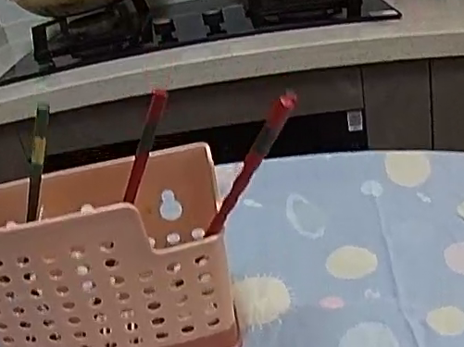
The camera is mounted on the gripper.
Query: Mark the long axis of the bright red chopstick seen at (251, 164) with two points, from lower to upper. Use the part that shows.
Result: (208, 238) and (292, 91)
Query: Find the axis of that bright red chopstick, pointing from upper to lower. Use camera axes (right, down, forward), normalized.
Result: x=-0.36, y=0.65, z=0.67
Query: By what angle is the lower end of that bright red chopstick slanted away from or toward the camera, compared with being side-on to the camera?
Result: 41 degrees away
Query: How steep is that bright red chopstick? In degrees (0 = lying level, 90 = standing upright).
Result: 56 degrees
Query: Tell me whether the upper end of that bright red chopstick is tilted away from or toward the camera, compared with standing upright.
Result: toward
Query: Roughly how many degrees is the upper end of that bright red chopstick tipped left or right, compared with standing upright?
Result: 30 degrees right
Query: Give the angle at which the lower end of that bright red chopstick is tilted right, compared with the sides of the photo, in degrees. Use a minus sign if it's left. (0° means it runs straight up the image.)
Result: -30
